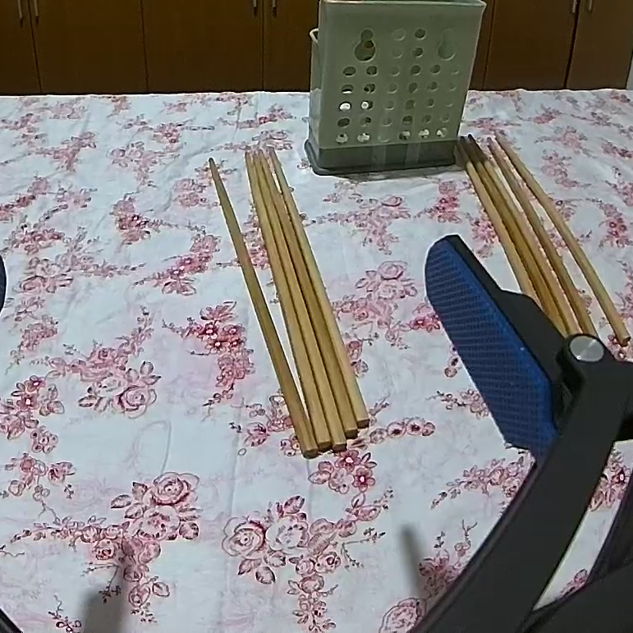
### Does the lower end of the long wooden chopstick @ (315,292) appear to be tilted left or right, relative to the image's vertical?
Right.

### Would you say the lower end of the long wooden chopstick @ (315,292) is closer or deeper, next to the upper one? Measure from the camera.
Closer.

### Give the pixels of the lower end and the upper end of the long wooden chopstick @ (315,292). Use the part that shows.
(359,435) and (268,148)

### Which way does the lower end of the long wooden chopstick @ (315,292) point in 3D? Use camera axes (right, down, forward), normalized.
x=0.23, y=0.74, z=-0.64

